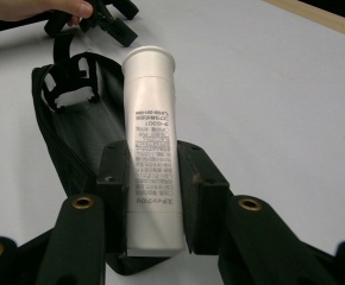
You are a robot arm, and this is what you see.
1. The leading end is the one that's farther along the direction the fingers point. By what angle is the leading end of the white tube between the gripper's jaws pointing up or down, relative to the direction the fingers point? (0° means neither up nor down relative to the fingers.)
up by 45°
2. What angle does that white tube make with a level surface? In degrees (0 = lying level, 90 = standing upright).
15°
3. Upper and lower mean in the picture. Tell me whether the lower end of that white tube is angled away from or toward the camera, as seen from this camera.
toward
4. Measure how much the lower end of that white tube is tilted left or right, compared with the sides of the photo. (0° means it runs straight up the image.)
right by 3°
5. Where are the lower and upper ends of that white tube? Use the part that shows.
158,256 and 146,46
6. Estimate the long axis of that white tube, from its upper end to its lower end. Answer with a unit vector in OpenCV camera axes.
x=0.08, y=0.89, z=-0.44
